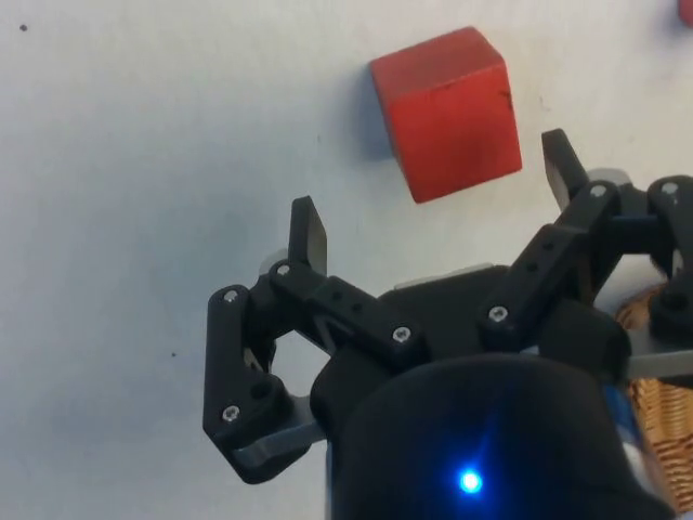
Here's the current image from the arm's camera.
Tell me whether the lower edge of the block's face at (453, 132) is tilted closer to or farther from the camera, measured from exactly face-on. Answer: farther
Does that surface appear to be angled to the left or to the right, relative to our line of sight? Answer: right
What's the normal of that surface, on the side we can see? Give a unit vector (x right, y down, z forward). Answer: (0.08, 0.56, -0.83)
